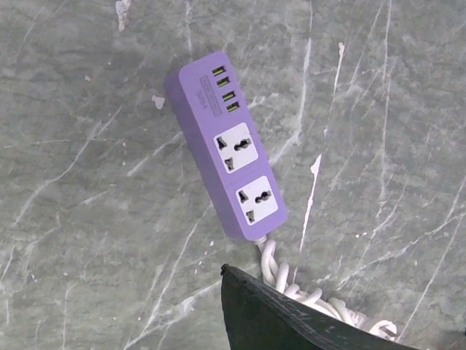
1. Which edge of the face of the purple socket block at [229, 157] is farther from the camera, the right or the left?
Right
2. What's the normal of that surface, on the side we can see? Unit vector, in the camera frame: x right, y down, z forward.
(0.52, -0.02, -0.85)
